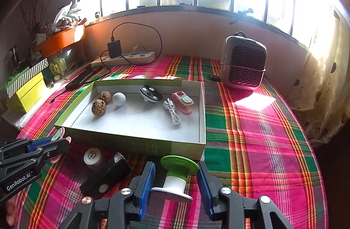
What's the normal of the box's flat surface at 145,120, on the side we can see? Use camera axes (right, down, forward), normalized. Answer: [0.02, -0.75, -0.67]
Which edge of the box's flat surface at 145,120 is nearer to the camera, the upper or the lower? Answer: lower
